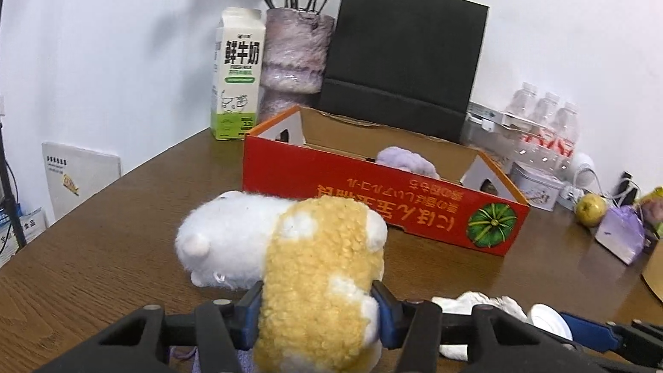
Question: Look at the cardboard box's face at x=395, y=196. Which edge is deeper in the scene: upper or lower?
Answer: The lower edge.

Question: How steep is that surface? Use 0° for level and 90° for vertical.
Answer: 88°.

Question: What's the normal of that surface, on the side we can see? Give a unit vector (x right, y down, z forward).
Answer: [-0.17, 0.41, -0.90]

